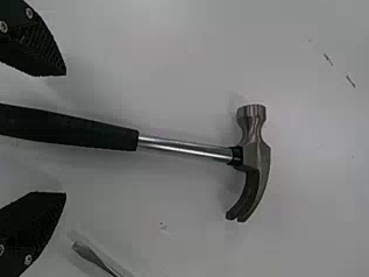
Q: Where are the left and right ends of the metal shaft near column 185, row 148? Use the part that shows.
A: column 138, row 141 and column 233, row 155
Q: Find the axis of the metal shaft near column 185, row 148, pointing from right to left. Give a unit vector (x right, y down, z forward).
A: (-0.95, -0.15, -0.29)
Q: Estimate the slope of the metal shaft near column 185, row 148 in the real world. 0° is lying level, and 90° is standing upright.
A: 4 degrees
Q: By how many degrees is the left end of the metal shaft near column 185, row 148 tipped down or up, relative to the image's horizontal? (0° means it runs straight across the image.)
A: Up by 9 degrees
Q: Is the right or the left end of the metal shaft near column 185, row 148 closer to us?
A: The left end
